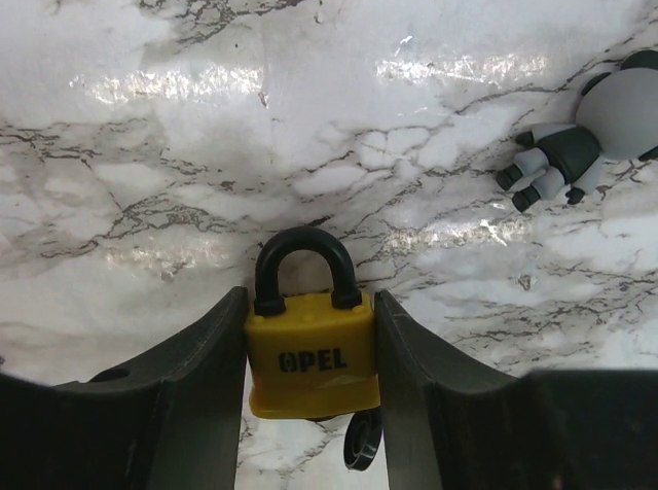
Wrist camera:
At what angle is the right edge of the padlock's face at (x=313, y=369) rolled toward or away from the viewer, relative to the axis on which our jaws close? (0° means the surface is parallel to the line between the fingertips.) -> 2 degrees away
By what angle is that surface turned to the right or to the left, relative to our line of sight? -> 0 degrees
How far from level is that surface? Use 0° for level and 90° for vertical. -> 7 degrees
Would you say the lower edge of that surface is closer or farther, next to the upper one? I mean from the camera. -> farther
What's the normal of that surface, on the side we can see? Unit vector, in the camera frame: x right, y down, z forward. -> [0.03, 0.23, -0.97]
